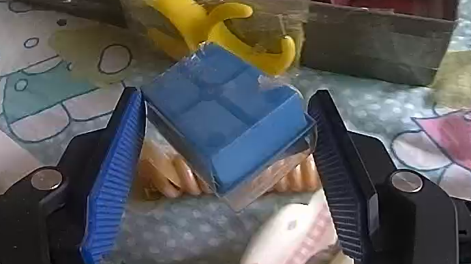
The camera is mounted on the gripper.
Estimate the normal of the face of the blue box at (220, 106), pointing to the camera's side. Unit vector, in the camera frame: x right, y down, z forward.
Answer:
[-0.25, -0.62, -0.74]
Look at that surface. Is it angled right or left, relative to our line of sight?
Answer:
left
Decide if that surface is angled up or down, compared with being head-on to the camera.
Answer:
up
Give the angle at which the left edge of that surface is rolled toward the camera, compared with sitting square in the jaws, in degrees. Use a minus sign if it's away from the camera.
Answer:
-16
